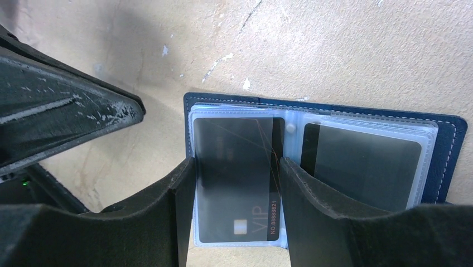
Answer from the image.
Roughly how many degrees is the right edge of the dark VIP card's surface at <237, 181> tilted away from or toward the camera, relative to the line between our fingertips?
1 degree away.
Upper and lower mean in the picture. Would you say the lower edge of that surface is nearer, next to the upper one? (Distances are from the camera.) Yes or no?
No.
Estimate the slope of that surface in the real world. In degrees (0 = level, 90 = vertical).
29 degrees.
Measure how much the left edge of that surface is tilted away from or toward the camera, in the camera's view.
0 degrees.
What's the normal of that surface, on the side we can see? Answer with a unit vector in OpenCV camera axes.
[0.00, 0.25, -0.97]
